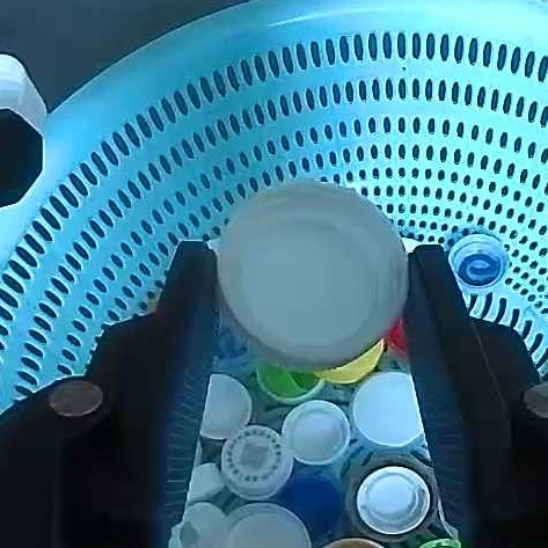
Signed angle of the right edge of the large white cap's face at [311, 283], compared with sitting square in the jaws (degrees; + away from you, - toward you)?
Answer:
-5
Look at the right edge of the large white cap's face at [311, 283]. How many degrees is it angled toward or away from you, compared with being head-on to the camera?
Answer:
toward by 4°
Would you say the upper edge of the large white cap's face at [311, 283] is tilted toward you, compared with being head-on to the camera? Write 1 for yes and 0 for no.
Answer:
0
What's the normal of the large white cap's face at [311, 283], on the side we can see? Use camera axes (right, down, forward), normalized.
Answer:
x=-0.11, y=-0.33, z=-0.94
